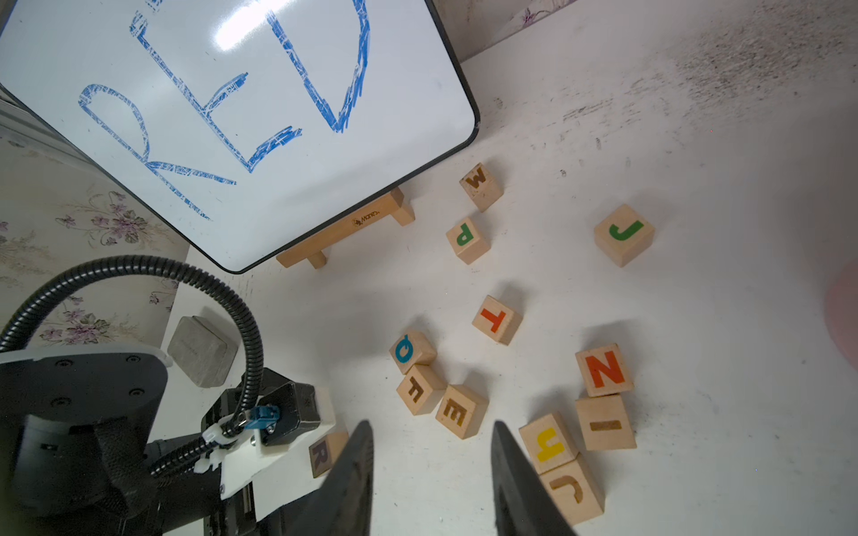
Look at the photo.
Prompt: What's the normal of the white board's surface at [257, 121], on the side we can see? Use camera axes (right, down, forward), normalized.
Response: x=-0.07, y=0.68, z=-0.73

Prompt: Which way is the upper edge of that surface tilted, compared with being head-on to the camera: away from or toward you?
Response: toward

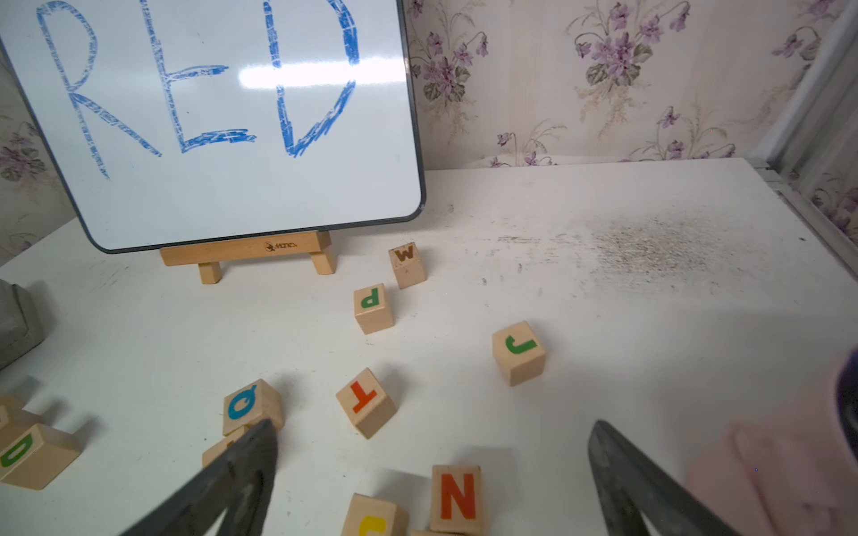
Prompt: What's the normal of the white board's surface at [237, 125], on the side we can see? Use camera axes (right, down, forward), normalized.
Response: x=-0.13, y=0.37, z=-0.92

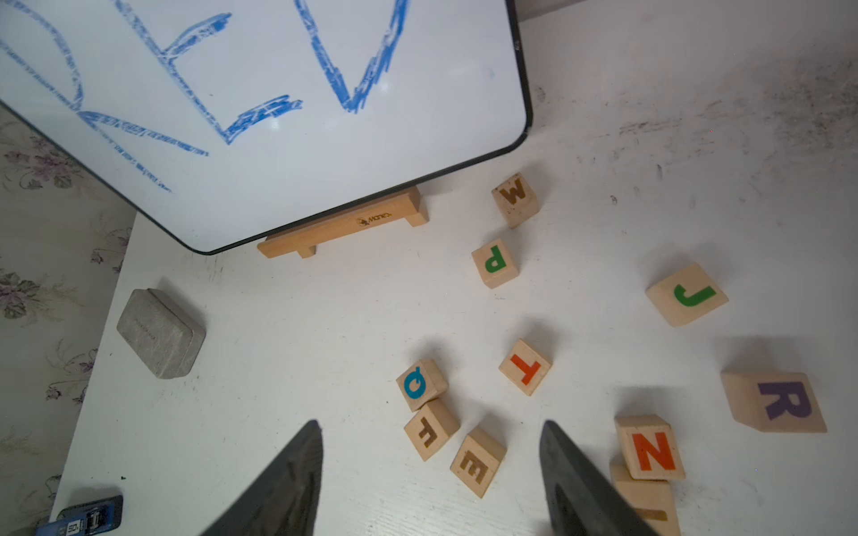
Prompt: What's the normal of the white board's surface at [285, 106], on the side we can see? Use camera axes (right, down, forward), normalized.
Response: x=-0.06, y=0.77, z=-0.63

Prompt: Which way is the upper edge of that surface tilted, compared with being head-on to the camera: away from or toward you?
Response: toward

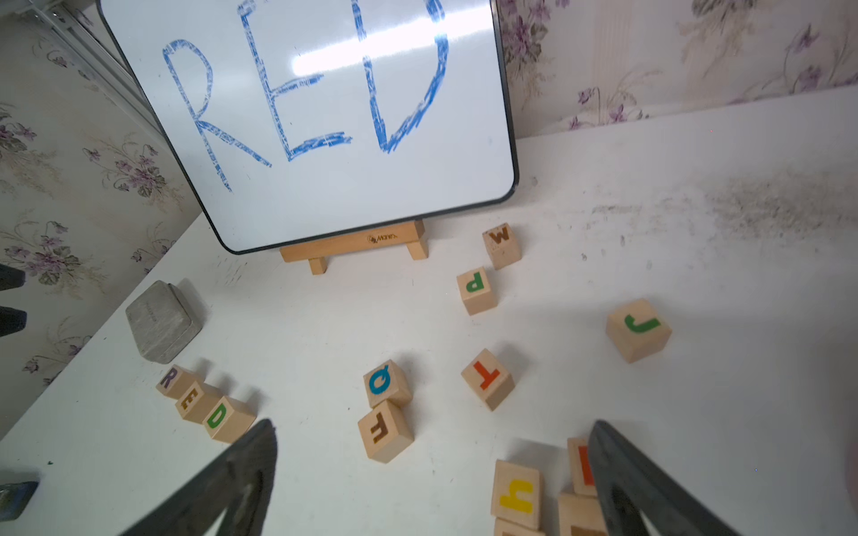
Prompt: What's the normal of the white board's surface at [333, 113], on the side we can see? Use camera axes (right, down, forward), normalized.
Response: x=-0.23, y=0.48, z=-0.85

